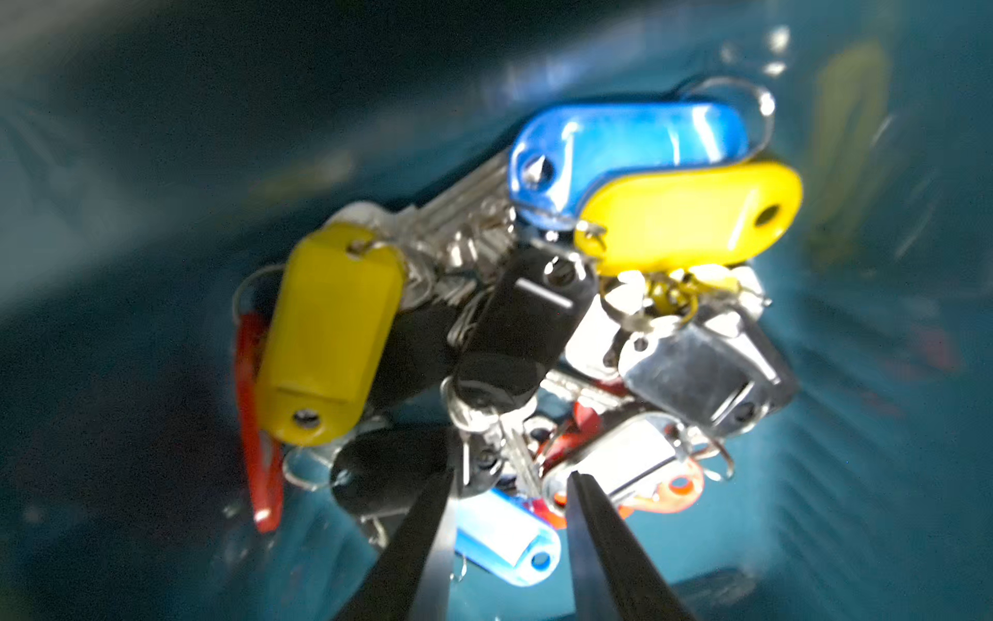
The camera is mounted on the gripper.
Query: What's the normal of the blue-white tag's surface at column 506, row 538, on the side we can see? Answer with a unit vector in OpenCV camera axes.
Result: [0.13, 0.17, -0.98]
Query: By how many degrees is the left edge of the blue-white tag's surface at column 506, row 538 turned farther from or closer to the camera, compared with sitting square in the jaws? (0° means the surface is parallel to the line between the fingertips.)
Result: 8 degrees closer
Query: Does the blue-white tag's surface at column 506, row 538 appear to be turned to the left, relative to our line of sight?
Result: no
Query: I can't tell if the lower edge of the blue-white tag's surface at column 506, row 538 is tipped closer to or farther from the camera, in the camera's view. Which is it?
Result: farther
